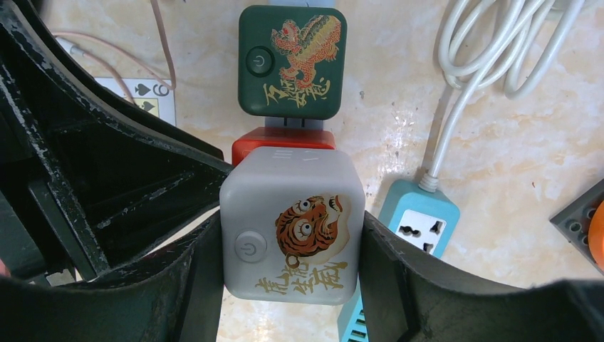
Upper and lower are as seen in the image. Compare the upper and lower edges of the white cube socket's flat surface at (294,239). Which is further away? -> lower
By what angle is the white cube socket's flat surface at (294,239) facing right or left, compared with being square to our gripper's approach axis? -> 1 degree left
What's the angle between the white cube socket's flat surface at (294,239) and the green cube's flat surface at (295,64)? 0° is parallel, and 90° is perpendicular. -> 3 degrees
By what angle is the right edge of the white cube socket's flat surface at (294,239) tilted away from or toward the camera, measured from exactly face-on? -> 2 degrees toward
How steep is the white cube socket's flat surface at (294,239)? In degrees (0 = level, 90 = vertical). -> 3 degrees
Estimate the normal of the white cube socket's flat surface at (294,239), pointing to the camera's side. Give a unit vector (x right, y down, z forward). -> (-0.01, 0.24, -0.97)
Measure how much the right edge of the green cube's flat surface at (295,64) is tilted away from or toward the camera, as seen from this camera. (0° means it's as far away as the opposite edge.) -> 5 degrees toward
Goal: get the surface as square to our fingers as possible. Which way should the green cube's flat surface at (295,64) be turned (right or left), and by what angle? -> turn it 5 degrees right
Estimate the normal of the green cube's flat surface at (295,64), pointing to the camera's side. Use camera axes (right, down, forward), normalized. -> (-0.07, 0.23, -0.97)
